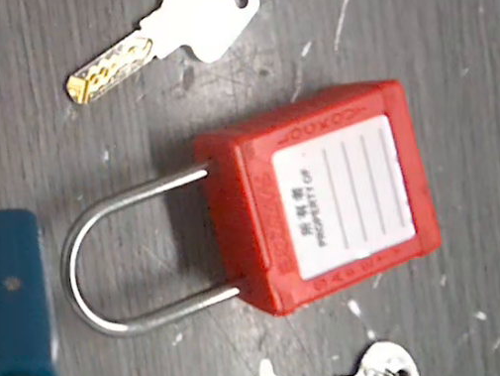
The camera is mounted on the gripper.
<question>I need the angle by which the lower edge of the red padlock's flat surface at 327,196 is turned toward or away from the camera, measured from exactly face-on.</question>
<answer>5 deg away from the camera</answer>
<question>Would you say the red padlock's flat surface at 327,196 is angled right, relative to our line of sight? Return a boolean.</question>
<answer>true</answer>
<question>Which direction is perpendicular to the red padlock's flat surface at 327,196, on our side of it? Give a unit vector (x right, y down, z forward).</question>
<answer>x=0.49, y=0.07, z=-0.87</answer>
